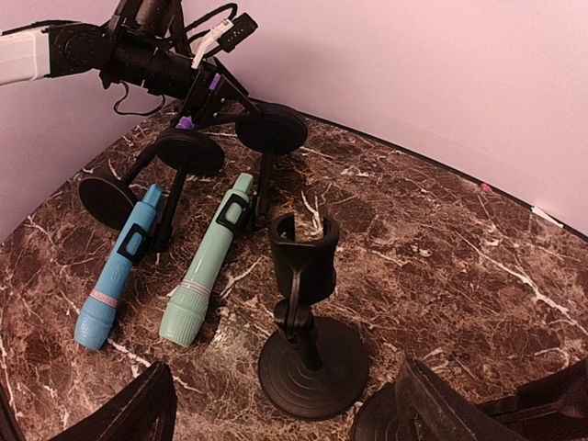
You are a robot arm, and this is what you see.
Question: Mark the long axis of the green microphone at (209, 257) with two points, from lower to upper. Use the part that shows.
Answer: (173, 342) and (249, 174)

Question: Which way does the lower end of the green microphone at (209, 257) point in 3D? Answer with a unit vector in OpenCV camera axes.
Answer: x=-0.29, y=0.81, z=-0.51

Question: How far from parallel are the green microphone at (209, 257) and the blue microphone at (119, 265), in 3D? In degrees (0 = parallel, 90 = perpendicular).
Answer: 4 degrees

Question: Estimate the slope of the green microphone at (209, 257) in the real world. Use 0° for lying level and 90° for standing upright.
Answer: 6 degrees

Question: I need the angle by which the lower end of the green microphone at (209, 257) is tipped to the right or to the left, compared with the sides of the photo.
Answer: 24 degrees left

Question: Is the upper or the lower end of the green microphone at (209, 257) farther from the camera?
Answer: upper

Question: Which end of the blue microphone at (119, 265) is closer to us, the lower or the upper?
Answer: lower

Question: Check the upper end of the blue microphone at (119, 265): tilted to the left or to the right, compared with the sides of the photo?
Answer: right

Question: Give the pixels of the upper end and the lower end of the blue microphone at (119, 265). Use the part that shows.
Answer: (158, 186) and (86, 347)

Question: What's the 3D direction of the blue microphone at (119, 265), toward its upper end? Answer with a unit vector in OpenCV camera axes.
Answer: x=0.25, y=-0.85, z=0.47

